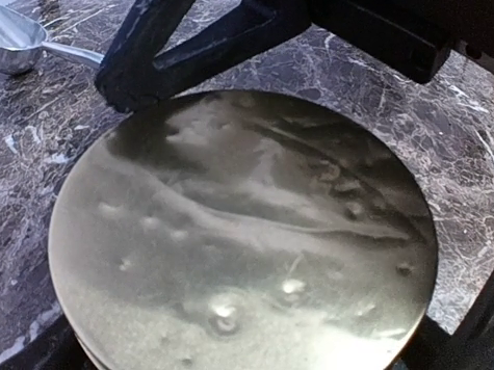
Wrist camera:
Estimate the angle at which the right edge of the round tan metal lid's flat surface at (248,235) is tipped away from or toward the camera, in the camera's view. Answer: 3 deg away
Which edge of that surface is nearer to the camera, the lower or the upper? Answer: lower
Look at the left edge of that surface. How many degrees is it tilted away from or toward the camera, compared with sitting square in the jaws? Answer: 3 deg toward
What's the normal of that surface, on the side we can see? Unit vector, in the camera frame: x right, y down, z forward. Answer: x=0.05, y=-0.66, z=-0.75
